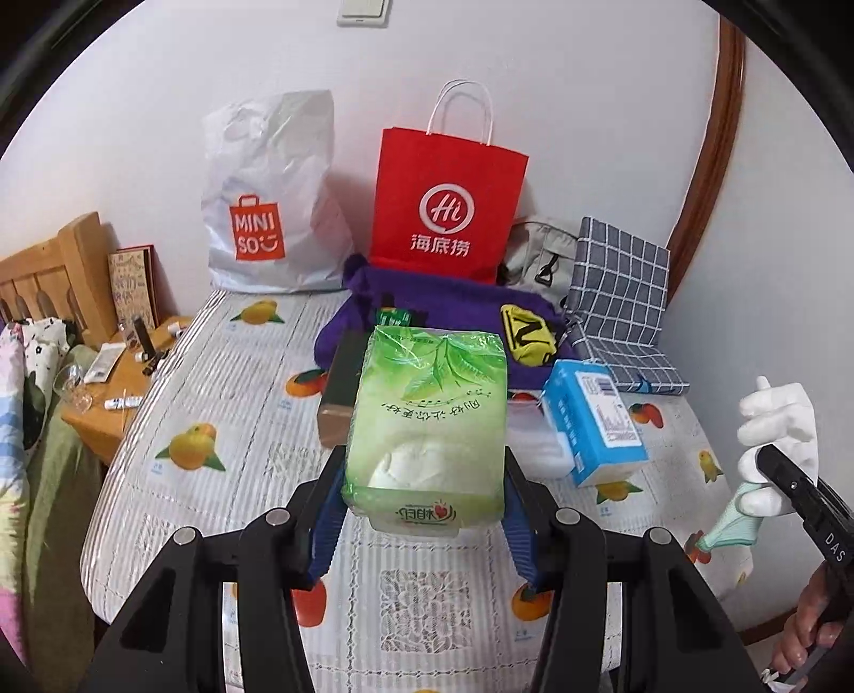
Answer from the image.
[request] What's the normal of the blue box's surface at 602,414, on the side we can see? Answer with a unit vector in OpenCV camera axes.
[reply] x=0.16, y=-0.73, z=-0.66
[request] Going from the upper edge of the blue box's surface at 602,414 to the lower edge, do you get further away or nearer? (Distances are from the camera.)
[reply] nearer
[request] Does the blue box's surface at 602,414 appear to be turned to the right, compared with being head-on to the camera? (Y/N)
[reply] Y
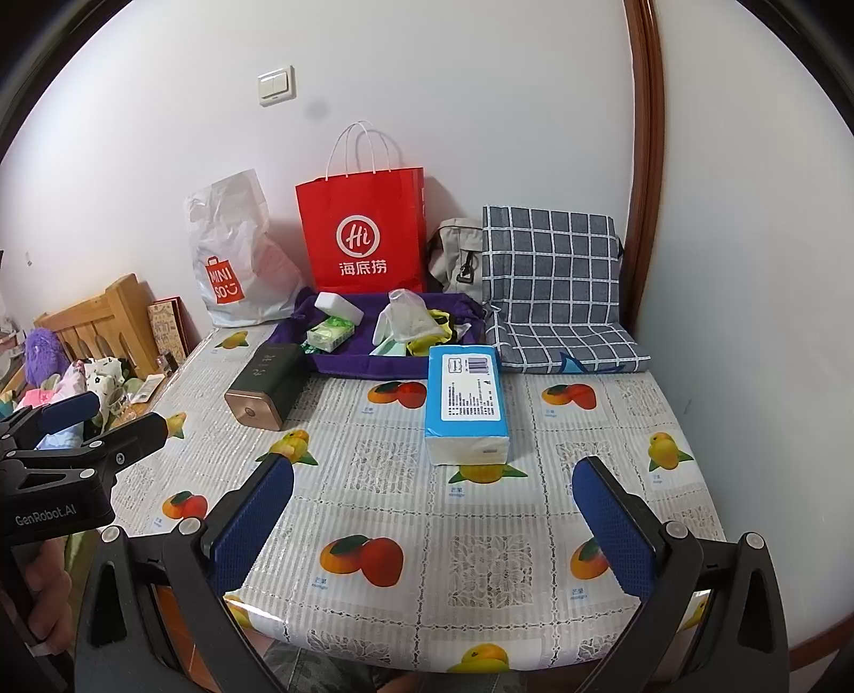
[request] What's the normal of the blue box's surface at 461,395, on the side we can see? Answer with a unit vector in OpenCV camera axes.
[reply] x=-0.06, y=-0.80, z=-0.60
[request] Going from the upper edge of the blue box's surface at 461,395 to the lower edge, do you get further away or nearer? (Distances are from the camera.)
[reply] nearer
